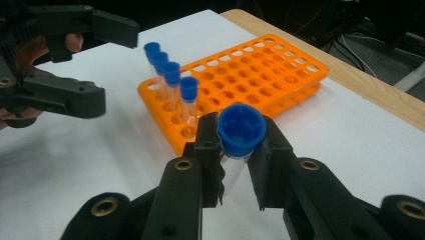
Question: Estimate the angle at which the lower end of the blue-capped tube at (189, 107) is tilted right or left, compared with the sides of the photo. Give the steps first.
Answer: Ends: lower (190, 137); upper (188, 77)
Result: Right by 2°

